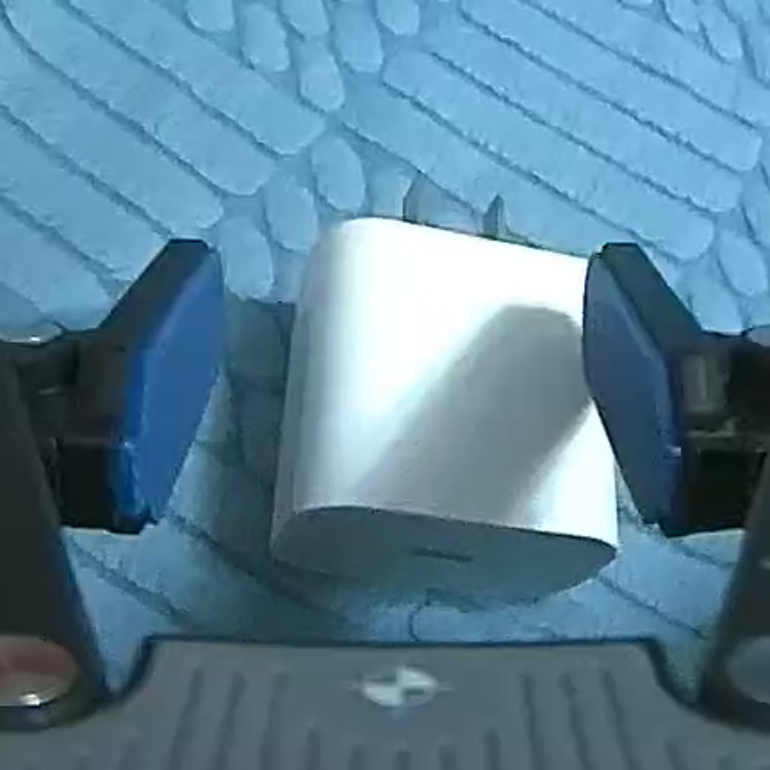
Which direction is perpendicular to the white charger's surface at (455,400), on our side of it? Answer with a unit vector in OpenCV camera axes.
[0.21, -0.23, -0.95]
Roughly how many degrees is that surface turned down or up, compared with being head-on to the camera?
Up by 13°
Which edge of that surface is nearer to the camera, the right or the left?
The left edge
